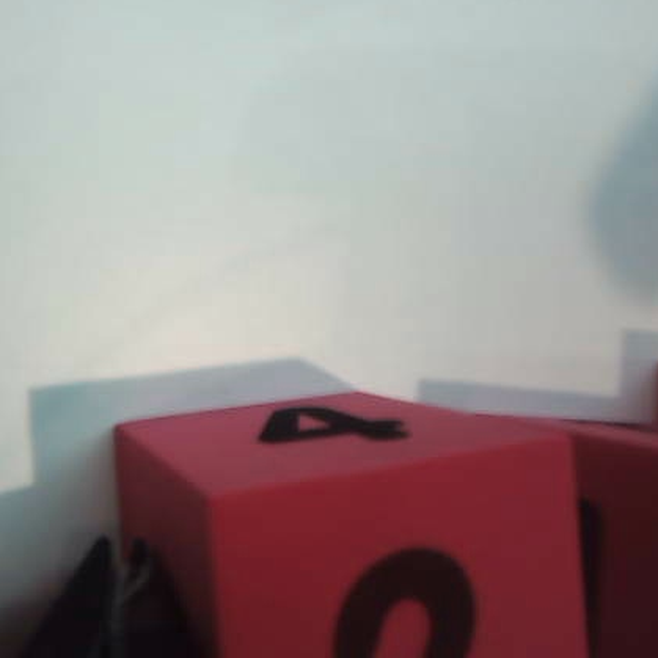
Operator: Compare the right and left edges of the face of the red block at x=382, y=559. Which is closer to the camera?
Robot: Left.
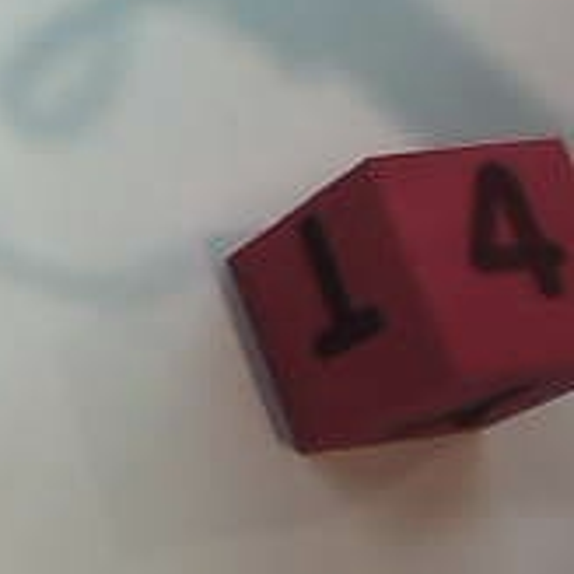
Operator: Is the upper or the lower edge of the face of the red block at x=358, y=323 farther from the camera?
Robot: Lower.
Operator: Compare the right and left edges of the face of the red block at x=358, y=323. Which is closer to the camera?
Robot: Right.
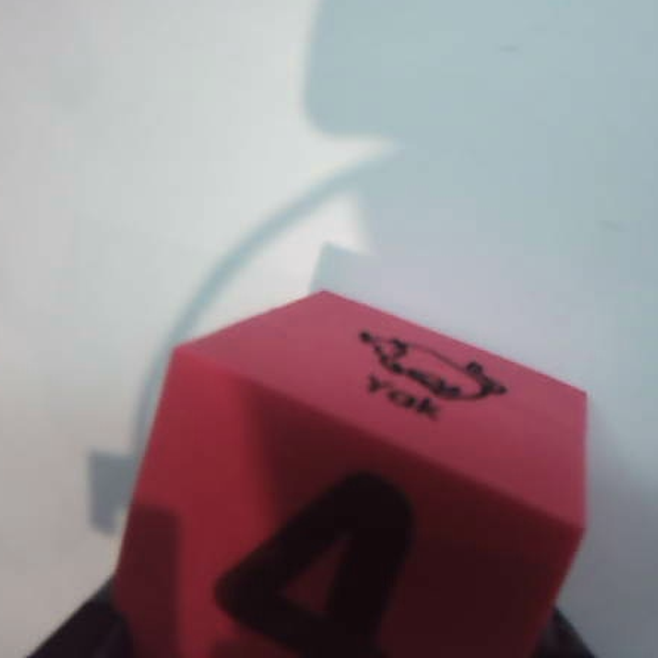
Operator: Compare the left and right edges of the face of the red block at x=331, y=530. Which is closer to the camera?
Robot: Right.
